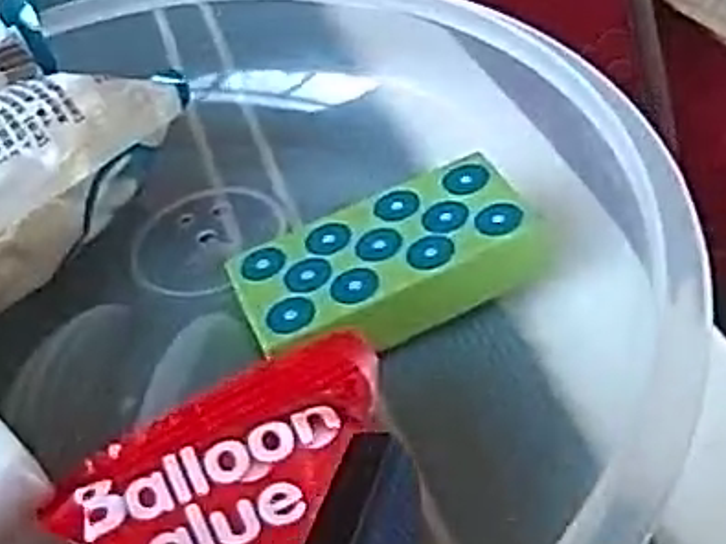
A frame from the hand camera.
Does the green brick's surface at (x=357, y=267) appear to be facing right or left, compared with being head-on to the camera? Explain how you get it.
Normal (right, down, forward): x=-0.22, y=-0.65, z=-0.73
Result: Left
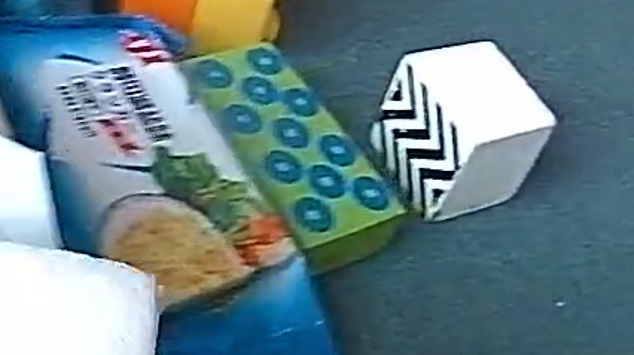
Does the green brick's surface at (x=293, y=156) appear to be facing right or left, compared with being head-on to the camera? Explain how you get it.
Normal (right, down, forward): x=0.28, y=-0.66, z=-0.70
Result: Right
